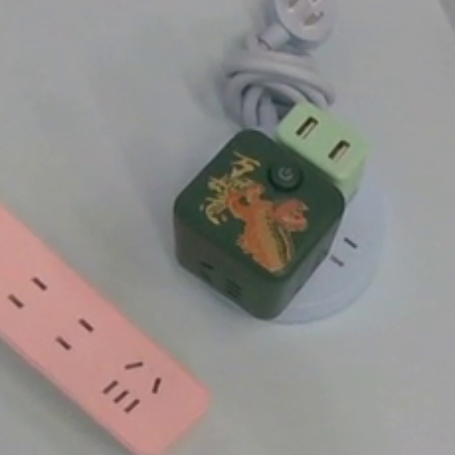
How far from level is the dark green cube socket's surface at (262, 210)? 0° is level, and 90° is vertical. 3°
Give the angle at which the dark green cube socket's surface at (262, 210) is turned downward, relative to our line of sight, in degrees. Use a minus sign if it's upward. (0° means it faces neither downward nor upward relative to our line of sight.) -26
